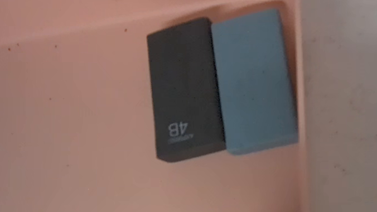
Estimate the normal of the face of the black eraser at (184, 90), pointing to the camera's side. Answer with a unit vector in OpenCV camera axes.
x=-0.45, y=-0.31, z=-0.84

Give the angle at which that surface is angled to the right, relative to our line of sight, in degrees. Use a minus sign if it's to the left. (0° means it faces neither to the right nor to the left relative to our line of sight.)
-29

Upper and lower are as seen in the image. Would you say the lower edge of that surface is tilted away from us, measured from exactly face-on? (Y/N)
N

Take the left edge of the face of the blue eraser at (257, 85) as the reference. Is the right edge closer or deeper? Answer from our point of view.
closer

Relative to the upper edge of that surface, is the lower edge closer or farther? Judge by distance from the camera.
closer

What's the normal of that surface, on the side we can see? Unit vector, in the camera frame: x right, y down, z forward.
x=-0.38, y=-0.29, z=-0.88

